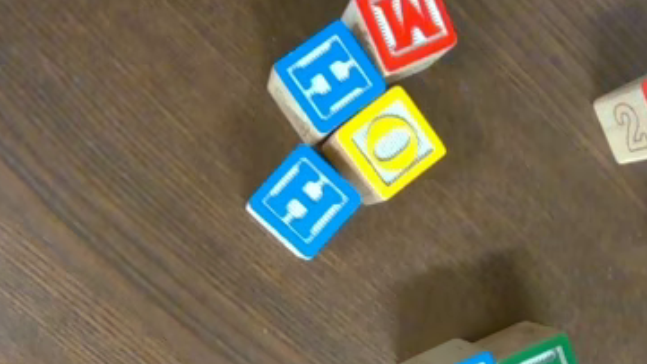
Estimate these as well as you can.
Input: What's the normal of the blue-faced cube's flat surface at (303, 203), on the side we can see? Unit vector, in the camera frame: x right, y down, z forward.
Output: x=0.16, y=-0.09, z=-0.98
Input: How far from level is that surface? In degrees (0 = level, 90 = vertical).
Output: 1°
